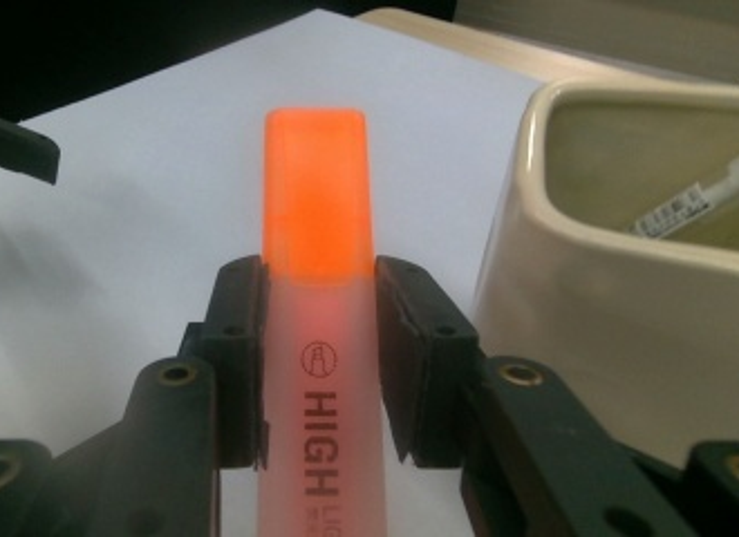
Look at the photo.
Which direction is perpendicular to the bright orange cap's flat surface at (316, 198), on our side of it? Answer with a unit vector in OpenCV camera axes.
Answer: [-0.01, -0.28, -0.96]
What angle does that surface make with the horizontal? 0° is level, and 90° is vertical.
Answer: 29 deg
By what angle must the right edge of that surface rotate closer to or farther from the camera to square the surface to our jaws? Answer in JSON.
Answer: {"turn": "farther", "degrees": 12}
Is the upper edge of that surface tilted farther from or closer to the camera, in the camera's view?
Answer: farther
